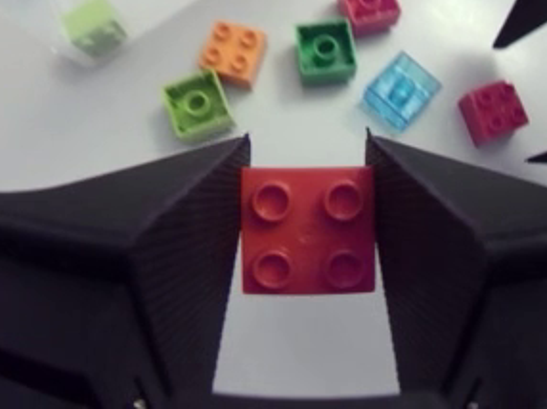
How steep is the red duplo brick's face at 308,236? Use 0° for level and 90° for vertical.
7°

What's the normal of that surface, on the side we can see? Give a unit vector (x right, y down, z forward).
[-0.07, 0.05, -1.00]

